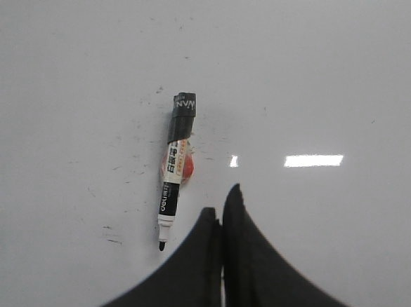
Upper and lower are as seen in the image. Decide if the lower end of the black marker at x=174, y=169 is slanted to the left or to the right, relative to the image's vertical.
To the left

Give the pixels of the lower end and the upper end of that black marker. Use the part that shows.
x=160, y=250 and x=187, y=92

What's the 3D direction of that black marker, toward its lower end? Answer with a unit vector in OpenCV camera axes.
(-0.16, 0.99, -0.04)

